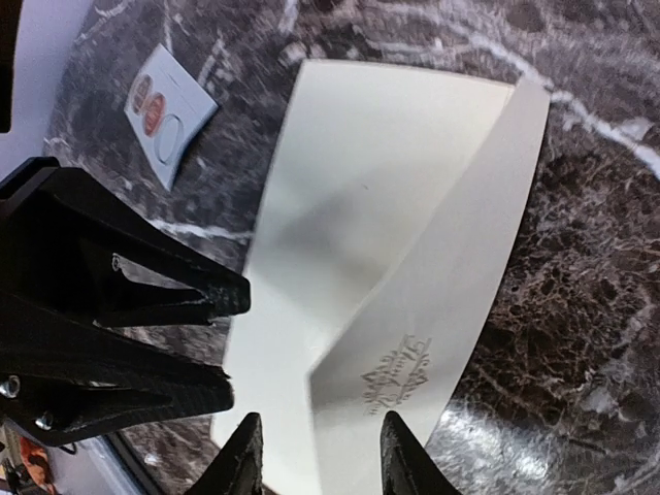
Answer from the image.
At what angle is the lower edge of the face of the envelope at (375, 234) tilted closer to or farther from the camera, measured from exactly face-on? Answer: 3° closer
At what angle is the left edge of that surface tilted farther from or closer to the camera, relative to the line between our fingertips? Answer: 32° farther
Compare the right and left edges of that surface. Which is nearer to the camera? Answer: right
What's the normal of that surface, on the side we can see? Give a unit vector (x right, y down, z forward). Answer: x=-0.51, y=-0.02, z=-0.86
